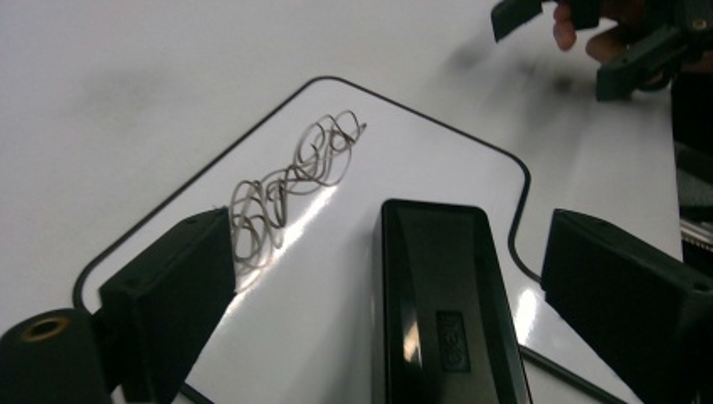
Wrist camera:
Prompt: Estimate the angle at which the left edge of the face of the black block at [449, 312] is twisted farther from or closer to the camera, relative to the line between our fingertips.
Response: 6° closer to the camera

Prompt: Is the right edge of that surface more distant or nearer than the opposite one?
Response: more distant

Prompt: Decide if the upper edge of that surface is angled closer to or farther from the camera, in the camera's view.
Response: farther from the camera

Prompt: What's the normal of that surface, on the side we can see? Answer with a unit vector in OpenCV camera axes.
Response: (0.11, -0.61, -0.78)

